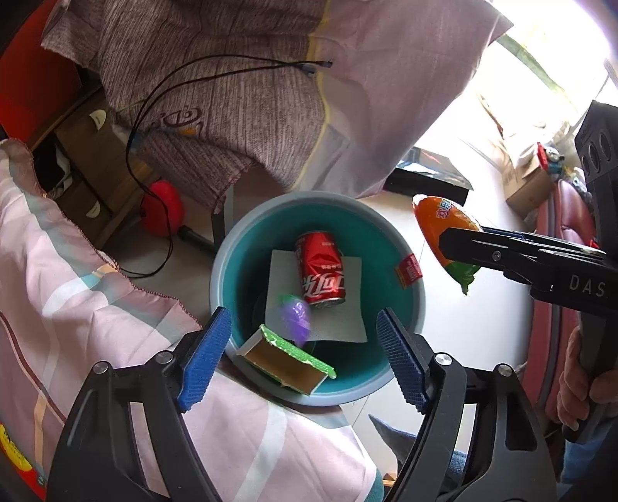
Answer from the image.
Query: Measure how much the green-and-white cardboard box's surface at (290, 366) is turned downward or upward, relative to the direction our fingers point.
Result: up by 8 degrees
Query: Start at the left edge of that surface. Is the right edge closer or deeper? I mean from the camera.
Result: closer
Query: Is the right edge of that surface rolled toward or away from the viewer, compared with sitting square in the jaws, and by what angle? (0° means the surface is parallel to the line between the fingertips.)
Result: toward by 11 degrees
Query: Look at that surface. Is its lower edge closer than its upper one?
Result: no
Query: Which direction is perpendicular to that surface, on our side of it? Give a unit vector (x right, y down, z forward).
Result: (-0.15, 0.12, -0.98)
